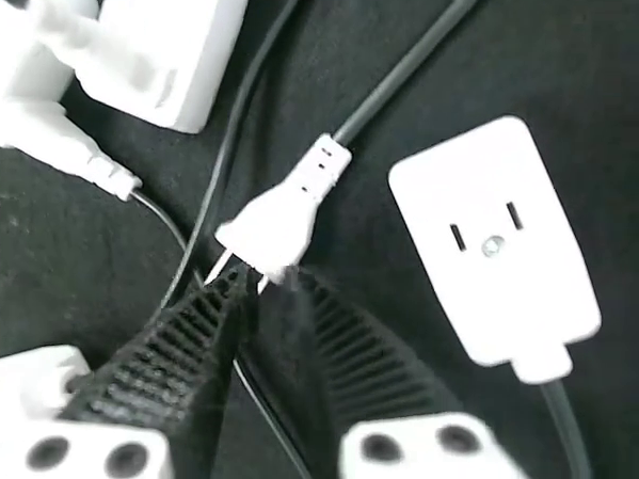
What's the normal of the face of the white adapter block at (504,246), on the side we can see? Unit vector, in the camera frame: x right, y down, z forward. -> (-0.24, 0.17, -0.96)
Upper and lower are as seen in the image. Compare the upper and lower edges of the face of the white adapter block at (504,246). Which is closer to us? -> The upper edge.
